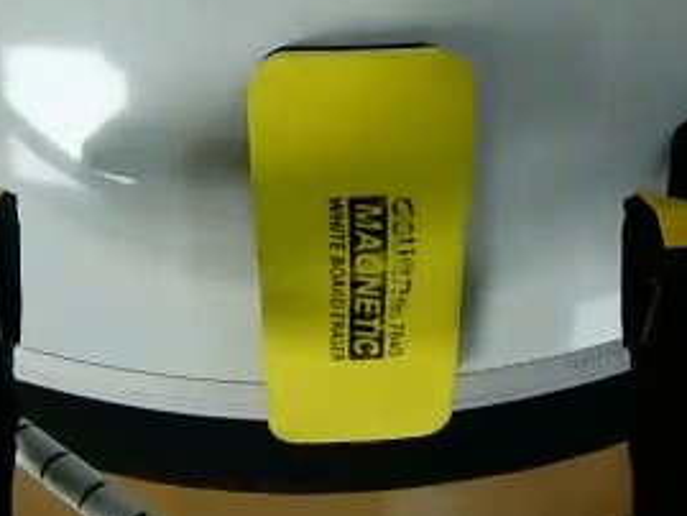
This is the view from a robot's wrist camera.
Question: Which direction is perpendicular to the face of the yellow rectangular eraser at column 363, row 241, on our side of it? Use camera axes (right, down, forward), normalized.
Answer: (0.05, 0.42, -0.90)

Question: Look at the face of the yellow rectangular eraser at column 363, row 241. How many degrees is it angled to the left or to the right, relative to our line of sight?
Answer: right by 5°

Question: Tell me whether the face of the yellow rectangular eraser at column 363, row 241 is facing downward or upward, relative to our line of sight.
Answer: down

